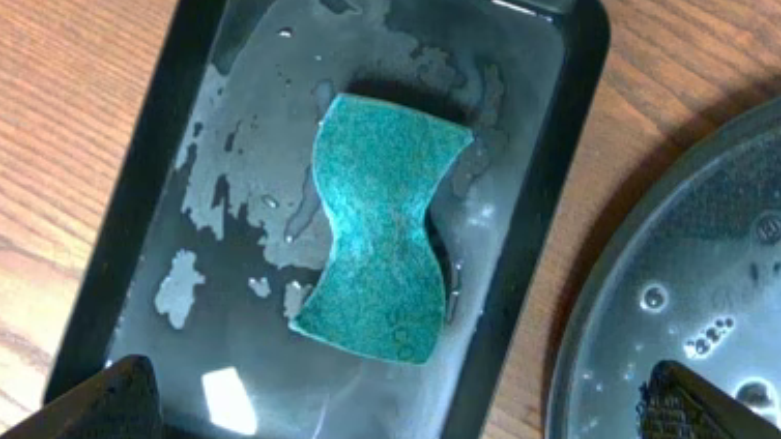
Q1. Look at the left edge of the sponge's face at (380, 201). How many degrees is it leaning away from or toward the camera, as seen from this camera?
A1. 1° away.

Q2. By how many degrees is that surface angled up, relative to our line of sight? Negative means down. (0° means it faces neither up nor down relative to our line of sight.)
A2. -4

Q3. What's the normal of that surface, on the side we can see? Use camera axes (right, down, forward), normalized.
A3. (0.00, 0.09, -1.00)

